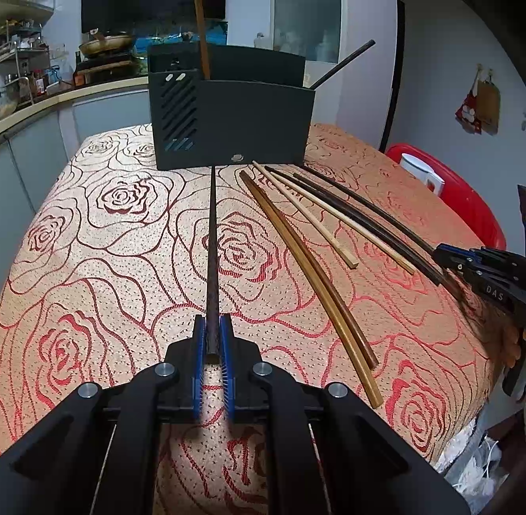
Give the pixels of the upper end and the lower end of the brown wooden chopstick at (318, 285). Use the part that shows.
(241, 171) and (378, 406)
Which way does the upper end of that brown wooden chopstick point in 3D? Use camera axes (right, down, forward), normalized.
x=-0.35, y=-0.69, z=0.64
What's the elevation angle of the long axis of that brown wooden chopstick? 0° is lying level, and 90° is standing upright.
0°.
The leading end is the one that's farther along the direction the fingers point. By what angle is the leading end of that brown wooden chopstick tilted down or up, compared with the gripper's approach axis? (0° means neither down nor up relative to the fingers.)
30° up.
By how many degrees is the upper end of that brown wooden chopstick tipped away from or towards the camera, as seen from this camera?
38° away from the camera.
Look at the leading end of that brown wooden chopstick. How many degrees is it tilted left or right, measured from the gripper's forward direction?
13° left.
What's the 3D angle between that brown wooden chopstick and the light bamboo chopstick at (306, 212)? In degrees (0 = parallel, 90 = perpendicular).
6°.
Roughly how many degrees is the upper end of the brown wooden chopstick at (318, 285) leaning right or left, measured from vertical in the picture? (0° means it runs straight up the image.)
30° left.
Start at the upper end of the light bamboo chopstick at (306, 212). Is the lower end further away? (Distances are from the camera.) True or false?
False.
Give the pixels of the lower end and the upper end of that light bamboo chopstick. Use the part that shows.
(355, 267) and (252, 162)
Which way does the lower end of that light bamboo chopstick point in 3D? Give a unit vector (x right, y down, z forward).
x=0.44, y=0.68, z=-0.59
